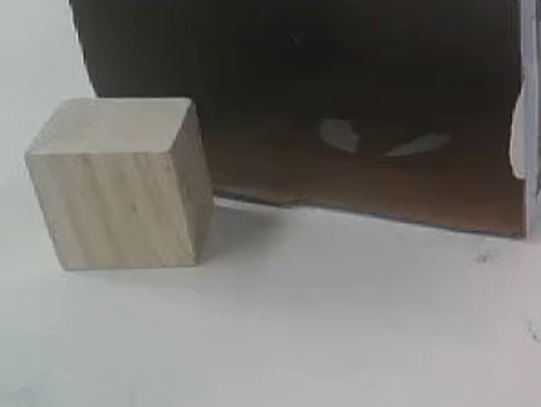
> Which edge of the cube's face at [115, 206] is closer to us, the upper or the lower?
The upper edge.
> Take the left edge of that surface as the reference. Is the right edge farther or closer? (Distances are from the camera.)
Closer.
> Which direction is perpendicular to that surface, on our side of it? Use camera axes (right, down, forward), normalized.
(-0.12, 0.49, -0.86)
